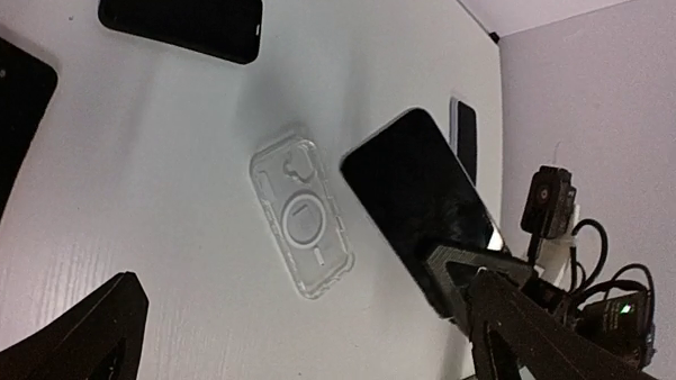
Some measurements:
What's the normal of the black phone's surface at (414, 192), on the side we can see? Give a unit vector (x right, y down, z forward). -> x=0.18, y=0.20, z=-0.96
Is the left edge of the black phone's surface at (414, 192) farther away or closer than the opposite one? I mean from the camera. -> closer
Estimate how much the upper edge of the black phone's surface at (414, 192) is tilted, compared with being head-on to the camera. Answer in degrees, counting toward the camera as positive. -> 12
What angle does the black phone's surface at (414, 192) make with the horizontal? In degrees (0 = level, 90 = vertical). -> 36°
